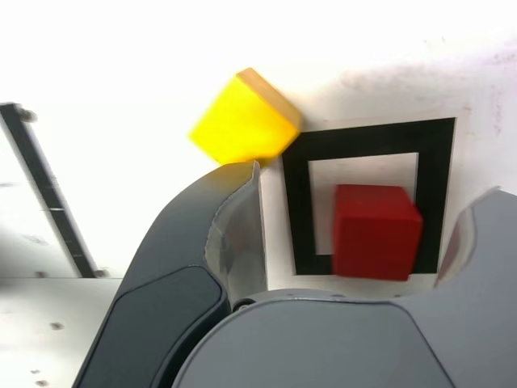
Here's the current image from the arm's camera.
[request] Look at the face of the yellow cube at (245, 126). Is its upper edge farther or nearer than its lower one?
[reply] nearer
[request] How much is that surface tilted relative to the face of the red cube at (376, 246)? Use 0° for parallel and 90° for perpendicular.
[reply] 3 degrees
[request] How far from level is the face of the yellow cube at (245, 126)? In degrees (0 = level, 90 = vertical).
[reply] 4 degrees
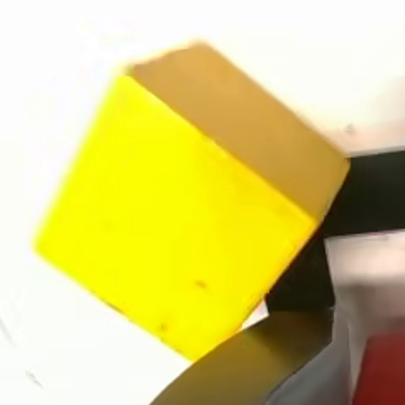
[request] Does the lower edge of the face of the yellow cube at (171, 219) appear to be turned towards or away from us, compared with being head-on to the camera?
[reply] away from us
